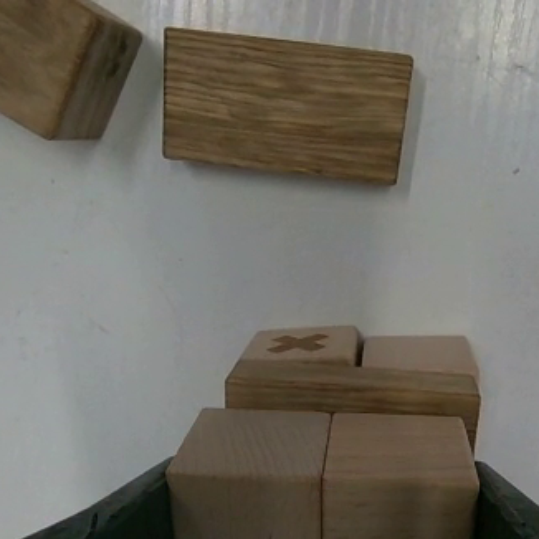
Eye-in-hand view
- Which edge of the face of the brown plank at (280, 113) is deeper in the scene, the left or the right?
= Left.
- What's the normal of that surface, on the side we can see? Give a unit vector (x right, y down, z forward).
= x=-0.16, y=0.19, z=-0.97
